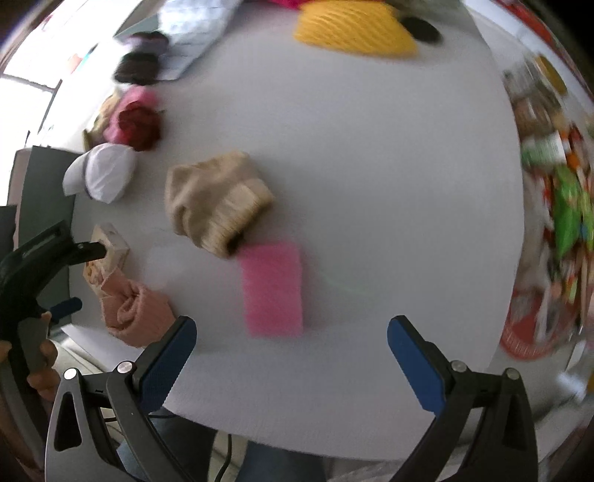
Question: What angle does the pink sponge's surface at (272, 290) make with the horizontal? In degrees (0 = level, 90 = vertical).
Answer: 7 deg

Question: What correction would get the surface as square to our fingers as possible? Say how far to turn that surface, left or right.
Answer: Turn it right by 2 deg

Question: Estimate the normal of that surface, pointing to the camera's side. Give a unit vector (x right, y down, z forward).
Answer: (-0.01, -0.03, -1.00)

